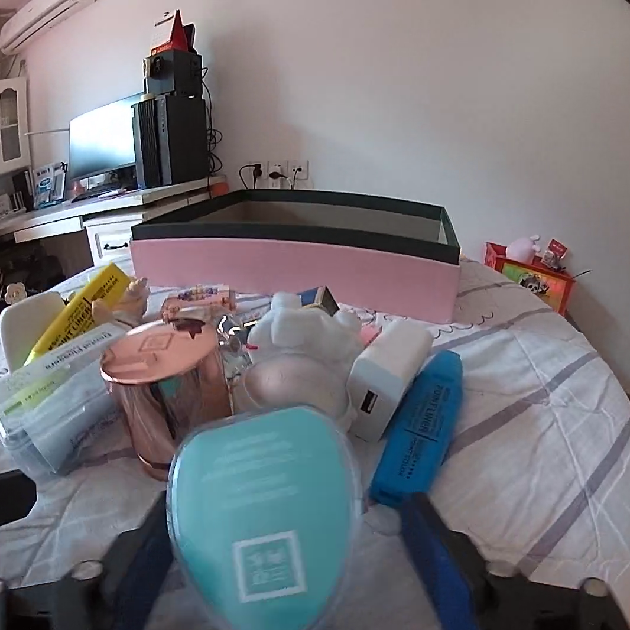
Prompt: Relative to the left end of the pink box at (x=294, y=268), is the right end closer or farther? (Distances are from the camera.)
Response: closer

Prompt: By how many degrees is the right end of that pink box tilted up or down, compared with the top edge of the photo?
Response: down by 7 deg

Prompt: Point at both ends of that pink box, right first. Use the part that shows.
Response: (x=457, y=297) and (x=129, y=259)

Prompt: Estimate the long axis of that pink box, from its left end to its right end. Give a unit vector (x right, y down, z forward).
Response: x=0.96, y=0.16, z=-0.23

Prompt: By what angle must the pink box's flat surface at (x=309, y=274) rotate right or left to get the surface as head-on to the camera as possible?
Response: turn it right by 17 deg

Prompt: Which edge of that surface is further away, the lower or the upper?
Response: the lower edge

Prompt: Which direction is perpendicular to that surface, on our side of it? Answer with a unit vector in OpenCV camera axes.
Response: x=-0.28, y=0.38, z=-0.88

